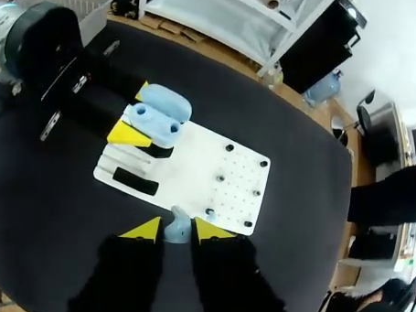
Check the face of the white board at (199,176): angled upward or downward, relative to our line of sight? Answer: upward
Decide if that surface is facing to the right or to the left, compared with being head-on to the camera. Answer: to the right
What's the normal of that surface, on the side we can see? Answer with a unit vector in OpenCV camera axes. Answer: (0.35, -0.23, -0.91)
